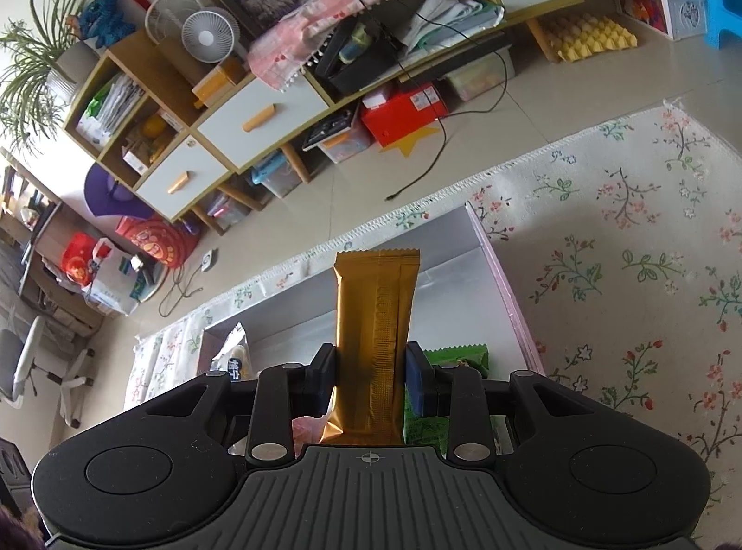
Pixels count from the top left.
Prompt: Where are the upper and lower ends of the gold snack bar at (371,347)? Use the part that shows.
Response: (374,246) and (367,447)

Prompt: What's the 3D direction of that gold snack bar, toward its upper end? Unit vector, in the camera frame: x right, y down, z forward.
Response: (0.03, -1.00, -0.01)

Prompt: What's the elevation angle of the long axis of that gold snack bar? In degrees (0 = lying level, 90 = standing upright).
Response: 29 degrees.

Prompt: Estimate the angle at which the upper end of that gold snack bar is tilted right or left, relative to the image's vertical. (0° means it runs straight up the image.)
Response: Right by 2 degrees.

